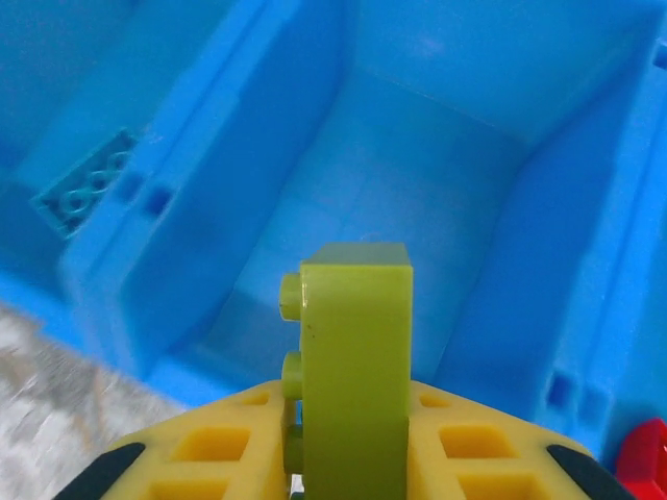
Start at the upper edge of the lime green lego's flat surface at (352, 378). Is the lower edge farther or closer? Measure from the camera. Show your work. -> Normal (right, down, forward): (-0.01, 0.12, -0.99)
Result: farther
